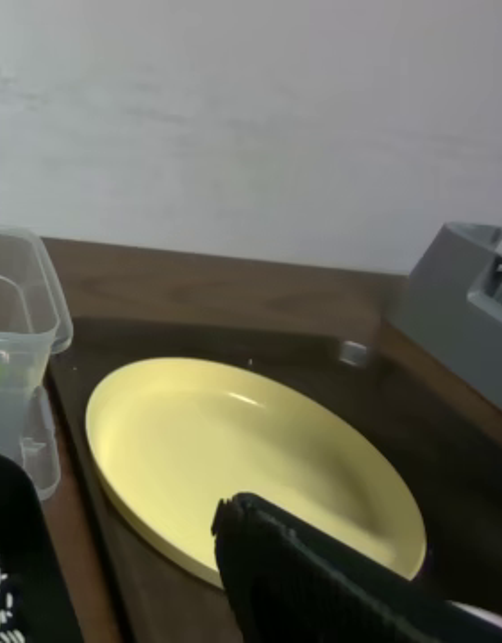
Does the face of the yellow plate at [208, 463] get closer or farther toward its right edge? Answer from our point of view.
farther
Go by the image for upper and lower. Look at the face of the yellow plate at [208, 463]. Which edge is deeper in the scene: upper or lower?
upper
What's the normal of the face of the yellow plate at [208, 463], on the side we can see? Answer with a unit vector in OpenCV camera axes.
x=0.39, y=-0.82, z=-0.43
